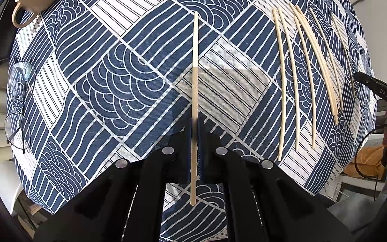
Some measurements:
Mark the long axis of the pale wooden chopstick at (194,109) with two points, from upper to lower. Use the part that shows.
(195,11) and (193,205)
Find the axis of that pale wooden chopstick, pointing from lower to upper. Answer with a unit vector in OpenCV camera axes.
(0.02, -1.00, 0.00)
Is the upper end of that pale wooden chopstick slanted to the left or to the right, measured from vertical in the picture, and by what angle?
To the right by 1°.
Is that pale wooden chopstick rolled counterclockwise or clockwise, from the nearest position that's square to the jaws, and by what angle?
Clockwise by 1°.
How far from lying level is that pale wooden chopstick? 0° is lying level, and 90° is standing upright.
4°.
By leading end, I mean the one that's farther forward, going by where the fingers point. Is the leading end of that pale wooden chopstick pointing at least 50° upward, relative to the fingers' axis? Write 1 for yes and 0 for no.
1
